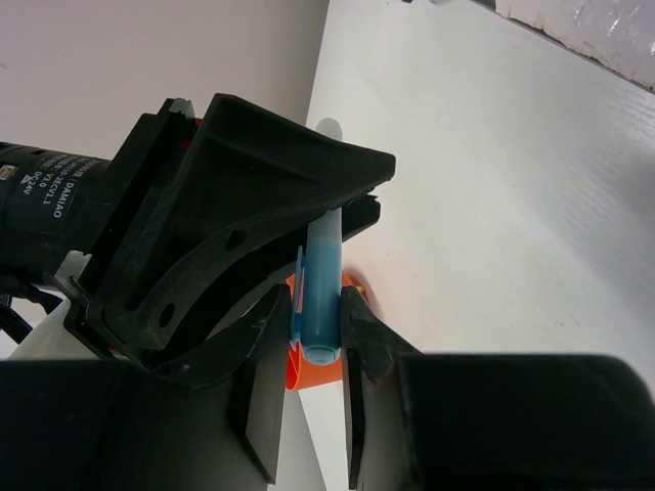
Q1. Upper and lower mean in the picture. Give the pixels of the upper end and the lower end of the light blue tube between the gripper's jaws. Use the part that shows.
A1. (326, 208) and (317, 364)

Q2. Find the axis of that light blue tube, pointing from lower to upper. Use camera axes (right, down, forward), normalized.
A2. (0.04, -0.88, 0.48)

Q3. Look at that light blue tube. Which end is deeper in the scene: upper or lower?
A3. Upper.

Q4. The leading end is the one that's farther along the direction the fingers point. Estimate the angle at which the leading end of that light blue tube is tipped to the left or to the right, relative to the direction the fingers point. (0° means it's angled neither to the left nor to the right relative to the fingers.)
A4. 3° right.

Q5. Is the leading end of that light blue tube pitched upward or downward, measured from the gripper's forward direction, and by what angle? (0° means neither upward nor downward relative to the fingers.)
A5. 11° up.

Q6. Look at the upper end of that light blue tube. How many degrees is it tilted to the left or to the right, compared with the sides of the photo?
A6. 3° right.

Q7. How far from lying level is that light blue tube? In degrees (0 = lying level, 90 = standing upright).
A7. 16°.

